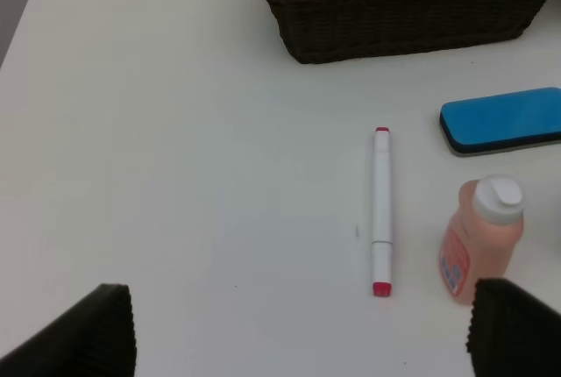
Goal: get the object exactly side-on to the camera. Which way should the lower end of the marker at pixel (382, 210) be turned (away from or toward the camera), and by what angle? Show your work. Ends: lower (382, 296); upper (383, 127)
Axis, upper to lower (right, down, forward): [-0.13, 0.79, -0.60]
Result: turn it away from the camera by 36 degrees
